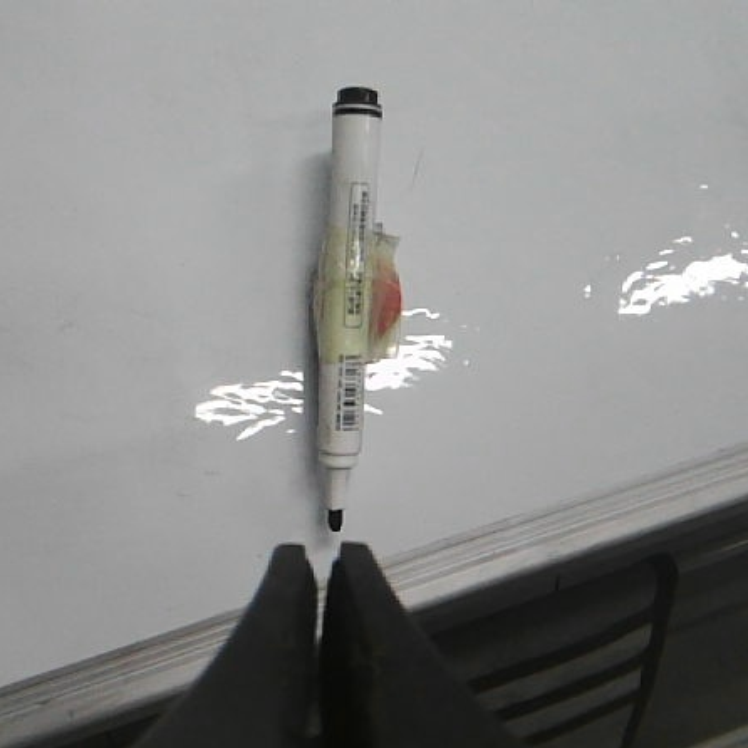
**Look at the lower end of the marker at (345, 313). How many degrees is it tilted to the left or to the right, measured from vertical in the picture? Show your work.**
Ends: lower (335, 530); upper (356, 87)
Result: 3 degrees left

